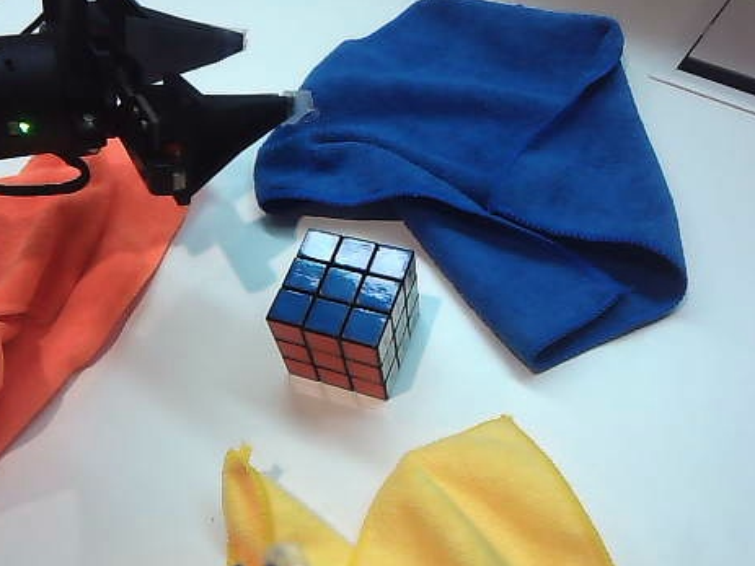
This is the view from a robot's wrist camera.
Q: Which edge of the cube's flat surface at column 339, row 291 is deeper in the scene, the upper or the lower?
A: Upper.
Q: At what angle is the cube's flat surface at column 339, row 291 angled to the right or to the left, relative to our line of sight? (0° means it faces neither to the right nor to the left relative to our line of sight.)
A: Left by 8°.
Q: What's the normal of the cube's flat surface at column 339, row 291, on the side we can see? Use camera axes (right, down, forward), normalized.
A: x=-0.08, y=-0.55, z=-0.83
